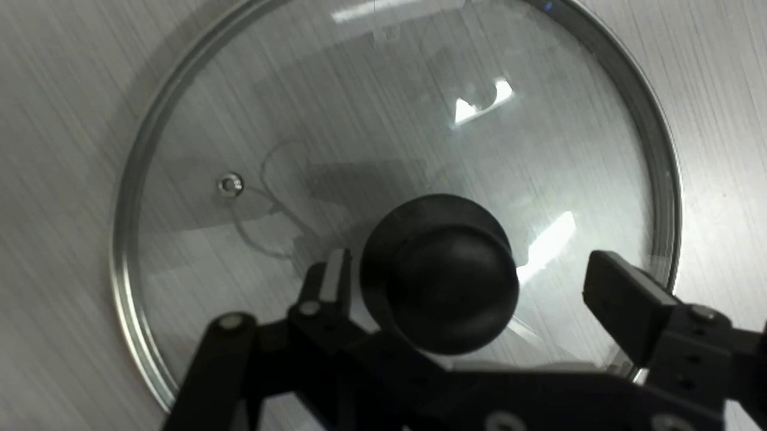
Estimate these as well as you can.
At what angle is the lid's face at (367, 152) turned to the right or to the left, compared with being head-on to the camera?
Right by 5 deg

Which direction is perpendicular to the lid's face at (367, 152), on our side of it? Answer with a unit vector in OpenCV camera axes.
(0.12, 0.15, -0.98)

